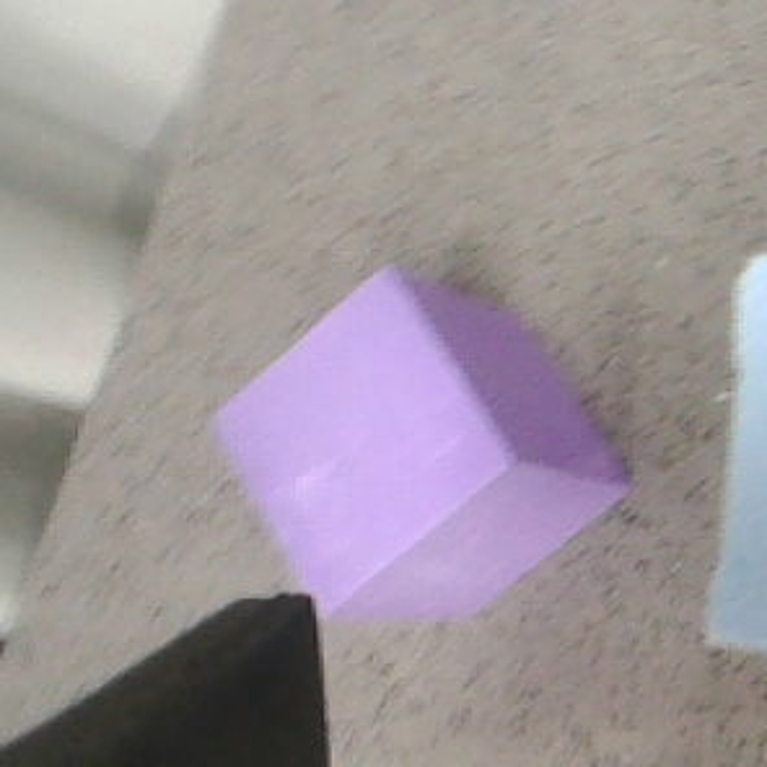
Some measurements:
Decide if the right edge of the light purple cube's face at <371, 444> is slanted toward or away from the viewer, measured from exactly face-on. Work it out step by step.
Normal (right, down, forward): (-0.58, -0.17, -0.80)
Result: Toward
